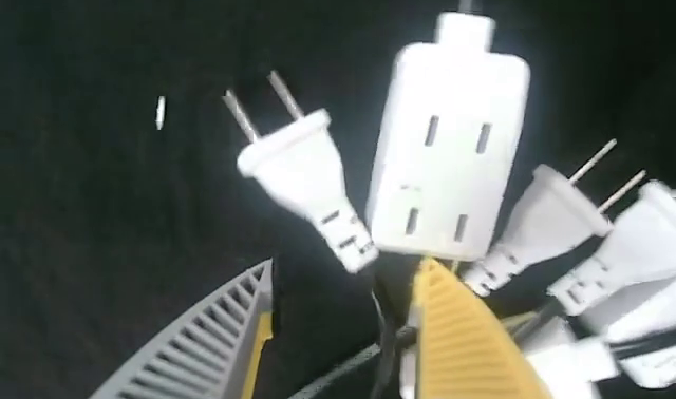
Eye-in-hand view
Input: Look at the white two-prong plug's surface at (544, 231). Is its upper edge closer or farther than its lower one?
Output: Closer
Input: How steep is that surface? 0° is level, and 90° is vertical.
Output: 22°
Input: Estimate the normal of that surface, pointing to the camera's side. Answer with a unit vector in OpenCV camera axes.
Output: (-0.37, 0.32, -0.87)
